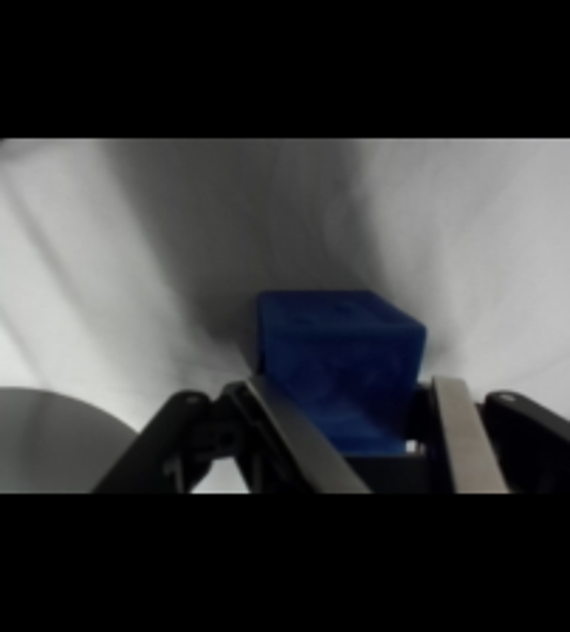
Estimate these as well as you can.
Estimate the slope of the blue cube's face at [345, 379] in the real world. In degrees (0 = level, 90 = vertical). 2 deg
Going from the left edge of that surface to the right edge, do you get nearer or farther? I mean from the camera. Farther
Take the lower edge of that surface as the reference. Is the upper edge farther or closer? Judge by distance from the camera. Closer
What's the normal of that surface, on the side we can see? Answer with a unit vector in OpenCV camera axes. x=0.08, y=0.26, z=-0.96
